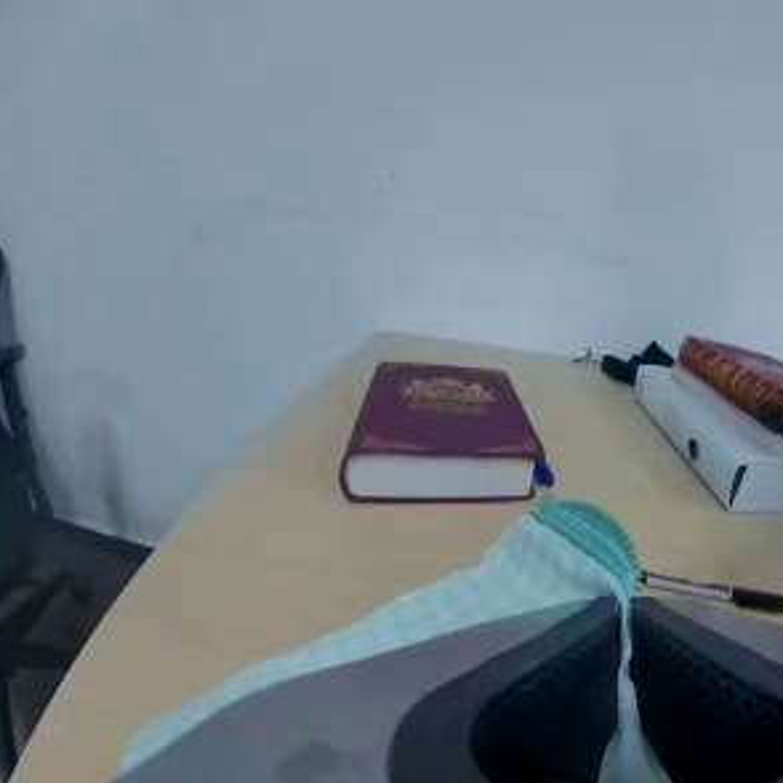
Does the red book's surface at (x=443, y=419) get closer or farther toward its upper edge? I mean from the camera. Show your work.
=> Normal (right, down, forward): (0.03, -0.93, -0.38)
Result: farther
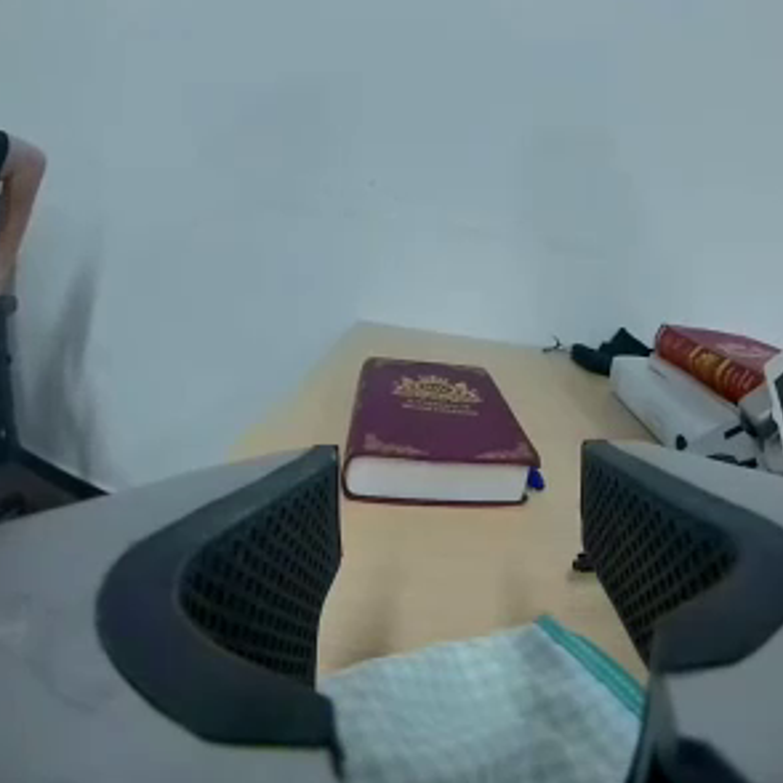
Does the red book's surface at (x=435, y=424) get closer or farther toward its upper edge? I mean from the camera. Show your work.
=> Normal (right, down, forward): (0.11, -0.90, -0.42)
Result: farther
